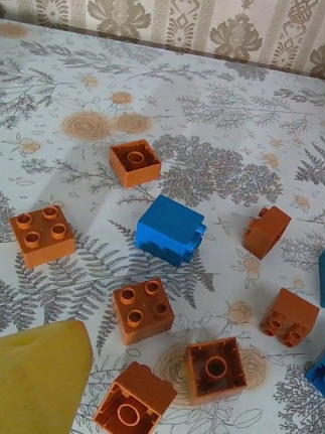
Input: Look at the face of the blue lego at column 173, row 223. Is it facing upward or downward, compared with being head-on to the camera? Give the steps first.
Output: Normal (right, down, forward): (0.13, -0.57, -0.81)
Result: Up
